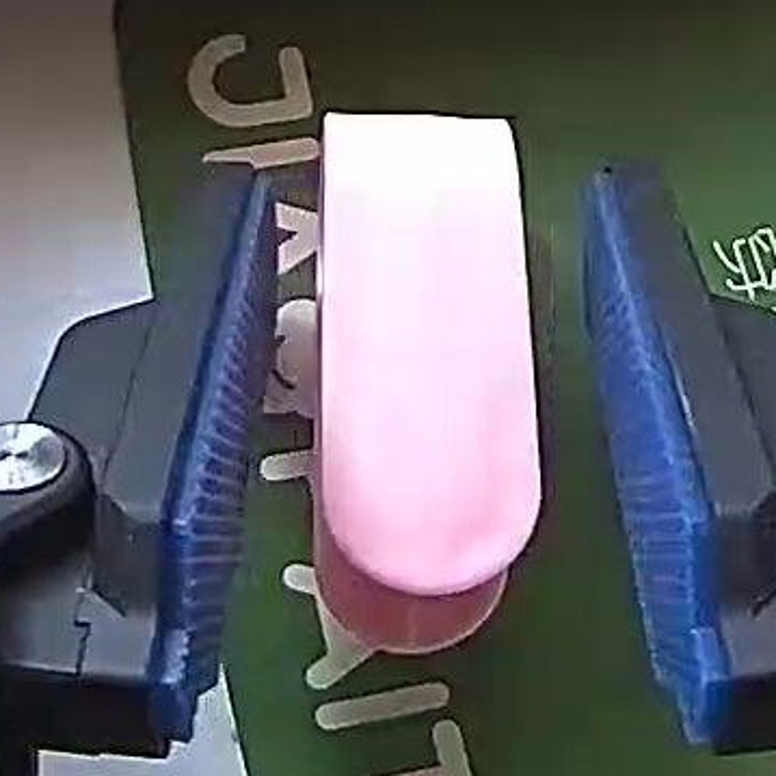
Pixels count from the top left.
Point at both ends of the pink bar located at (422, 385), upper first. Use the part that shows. (404, 112) and (440, 655)
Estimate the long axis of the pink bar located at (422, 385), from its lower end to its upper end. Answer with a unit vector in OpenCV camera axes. x=-0.05, y=-0.96, z=0.26
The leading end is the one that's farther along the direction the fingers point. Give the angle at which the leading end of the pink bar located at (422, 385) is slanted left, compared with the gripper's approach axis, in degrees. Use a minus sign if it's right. 4
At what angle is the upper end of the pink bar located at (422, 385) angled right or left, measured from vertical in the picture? 4 degrees left.
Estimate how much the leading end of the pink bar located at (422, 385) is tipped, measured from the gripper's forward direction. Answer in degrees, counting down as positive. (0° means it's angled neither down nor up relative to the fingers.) -37
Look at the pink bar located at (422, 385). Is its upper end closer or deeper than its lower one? Deeper.
